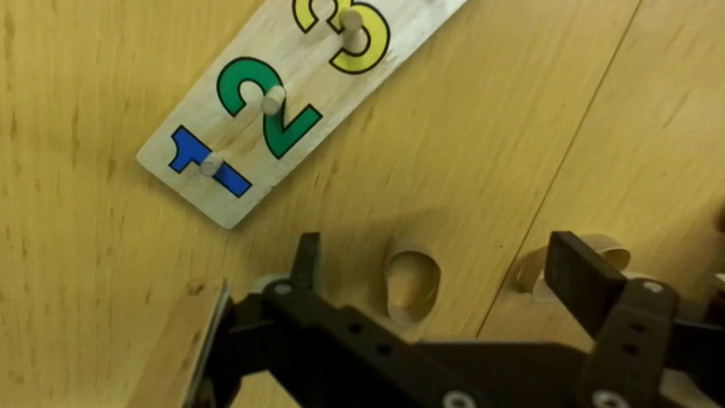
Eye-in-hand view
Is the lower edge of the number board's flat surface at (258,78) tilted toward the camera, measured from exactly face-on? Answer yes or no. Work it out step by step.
Normal (right, down, forward): [0.01, 0.42, -0.91]
Result: no

